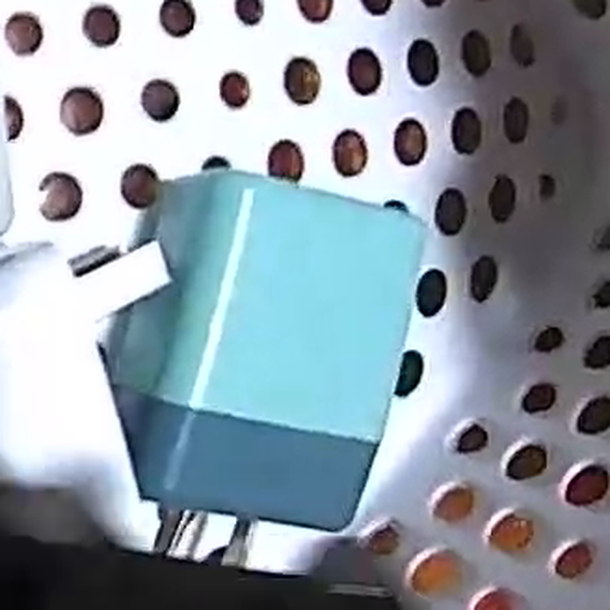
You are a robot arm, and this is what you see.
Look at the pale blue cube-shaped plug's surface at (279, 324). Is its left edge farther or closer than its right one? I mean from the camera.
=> Closer
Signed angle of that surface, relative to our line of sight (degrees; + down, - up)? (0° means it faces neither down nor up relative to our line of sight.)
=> 3
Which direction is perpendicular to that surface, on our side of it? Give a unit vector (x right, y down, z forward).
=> [0.48, 0.03, -0.88]
